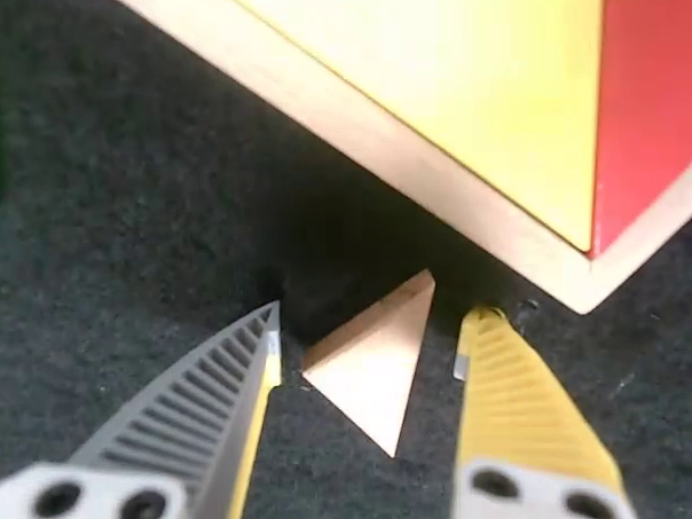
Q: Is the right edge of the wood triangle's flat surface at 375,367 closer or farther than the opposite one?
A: Farther
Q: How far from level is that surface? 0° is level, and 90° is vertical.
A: 6 degrees
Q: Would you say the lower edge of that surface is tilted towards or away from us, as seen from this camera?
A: Away
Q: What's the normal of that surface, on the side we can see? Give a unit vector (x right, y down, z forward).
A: [0.16, 0.49, -0.86]
